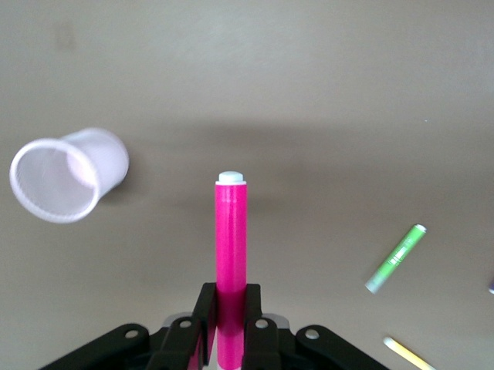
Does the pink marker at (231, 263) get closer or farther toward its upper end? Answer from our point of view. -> closer
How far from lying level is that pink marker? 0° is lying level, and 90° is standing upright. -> 12 degrees
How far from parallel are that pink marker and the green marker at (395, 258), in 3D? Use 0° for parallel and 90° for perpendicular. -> 30 degrees
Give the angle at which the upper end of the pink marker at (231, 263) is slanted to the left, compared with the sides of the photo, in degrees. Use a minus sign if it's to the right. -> -1
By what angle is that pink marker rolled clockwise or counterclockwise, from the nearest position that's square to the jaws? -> clockwise by 2 degrees
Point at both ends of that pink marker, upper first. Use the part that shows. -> (232, 171) and (230, 369)
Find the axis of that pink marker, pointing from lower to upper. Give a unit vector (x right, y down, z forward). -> [0.02, -0.99, -0.14]
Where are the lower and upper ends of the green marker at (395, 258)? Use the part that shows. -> (369, 289) and (422, 225)
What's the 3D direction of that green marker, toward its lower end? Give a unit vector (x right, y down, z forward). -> [-0.48, 0.82, 0.30]
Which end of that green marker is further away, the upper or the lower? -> the lower end
